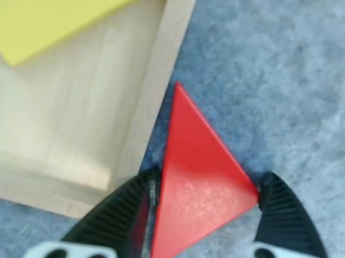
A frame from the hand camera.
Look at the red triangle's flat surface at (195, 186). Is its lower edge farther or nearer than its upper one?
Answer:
farther
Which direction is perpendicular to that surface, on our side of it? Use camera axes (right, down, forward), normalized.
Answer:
x=-0.06, y=0.29, z=-0.96
